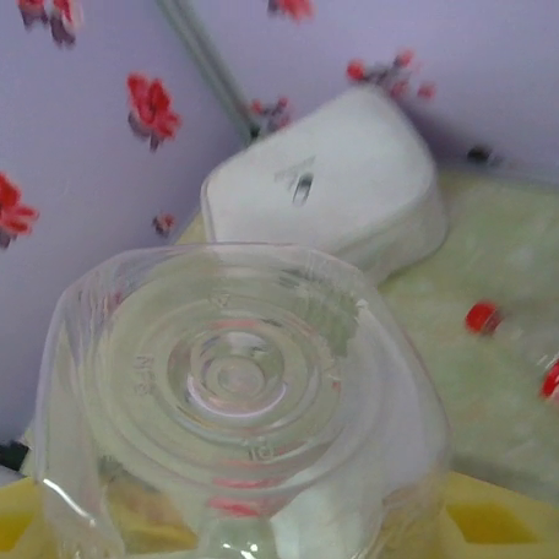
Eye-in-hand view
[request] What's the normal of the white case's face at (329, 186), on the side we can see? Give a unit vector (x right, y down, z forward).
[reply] [-0.42, -0.52, -0.75]
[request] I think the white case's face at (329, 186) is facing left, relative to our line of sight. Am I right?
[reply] yep
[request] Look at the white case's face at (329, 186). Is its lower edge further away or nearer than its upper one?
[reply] nearer
